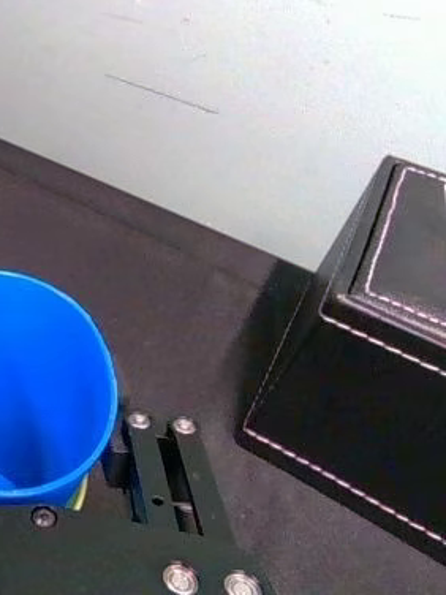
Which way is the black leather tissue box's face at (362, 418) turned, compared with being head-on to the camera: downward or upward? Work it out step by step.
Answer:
Normal (right, down, forward): [-0.32, 0.56, -0.77]
Result: downward
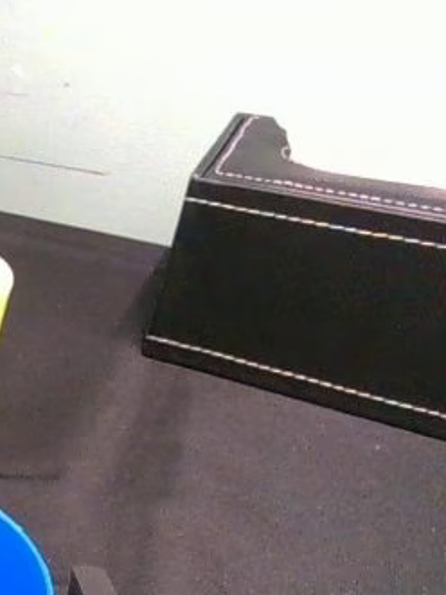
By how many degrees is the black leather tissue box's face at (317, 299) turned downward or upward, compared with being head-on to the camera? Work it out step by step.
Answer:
Normal (right, down, forward): [-0.16, 0.41, -0.90]
Result: downward by 25 degrees
